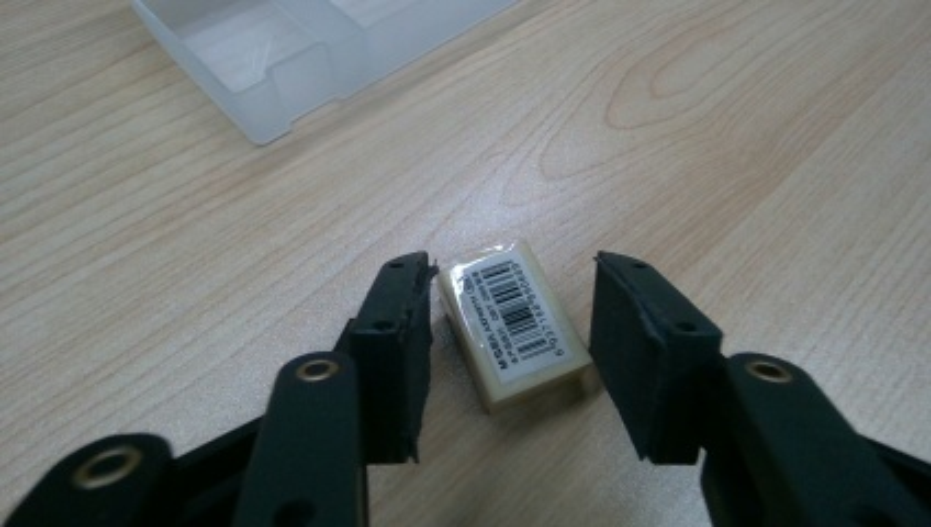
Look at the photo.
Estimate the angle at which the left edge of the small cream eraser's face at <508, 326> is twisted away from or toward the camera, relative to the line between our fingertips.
1 deg toward the camera

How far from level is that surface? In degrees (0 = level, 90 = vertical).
0 deg

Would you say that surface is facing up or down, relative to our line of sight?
up

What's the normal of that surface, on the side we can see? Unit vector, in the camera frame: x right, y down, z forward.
(0.01, -0.47, -0.88)

